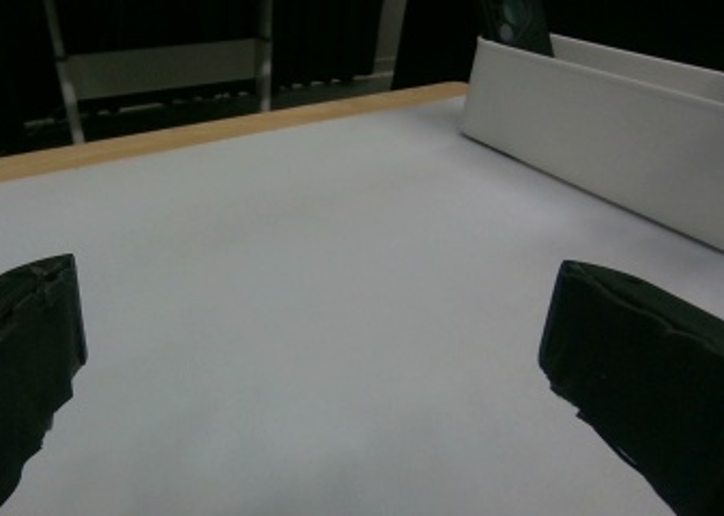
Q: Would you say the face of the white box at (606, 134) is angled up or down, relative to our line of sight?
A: down
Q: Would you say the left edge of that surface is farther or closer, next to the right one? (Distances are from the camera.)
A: farther
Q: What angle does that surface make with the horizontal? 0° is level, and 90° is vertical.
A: 87 deg
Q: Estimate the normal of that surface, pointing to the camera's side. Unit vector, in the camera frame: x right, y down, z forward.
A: x=-0.76, y=0.33, z=-0.56
